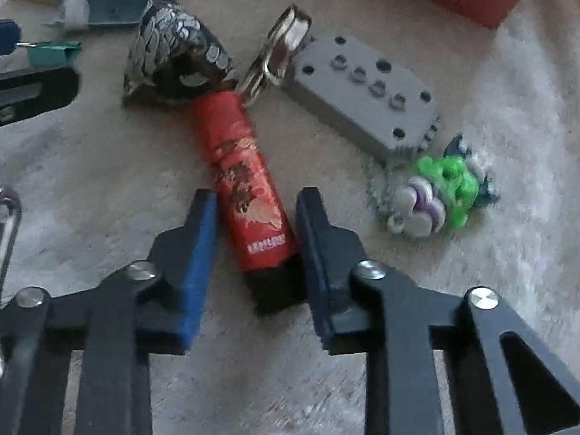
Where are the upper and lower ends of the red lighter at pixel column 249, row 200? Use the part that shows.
column 210, row 92 and column 291, row 306
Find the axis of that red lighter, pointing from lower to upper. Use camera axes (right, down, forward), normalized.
x=-0.37, y=-0.90, z=0.21
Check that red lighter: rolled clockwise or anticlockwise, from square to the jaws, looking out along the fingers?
anticlockwise
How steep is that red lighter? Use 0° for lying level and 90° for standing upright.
1°
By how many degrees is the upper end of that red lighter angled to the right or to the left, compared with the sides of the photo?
21° to the left
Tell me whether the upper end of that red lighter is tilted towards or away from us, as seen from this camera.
away from us
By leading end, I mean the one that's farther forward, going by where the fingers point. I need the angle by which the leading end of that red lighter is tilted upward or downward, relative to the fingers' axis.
43° upward
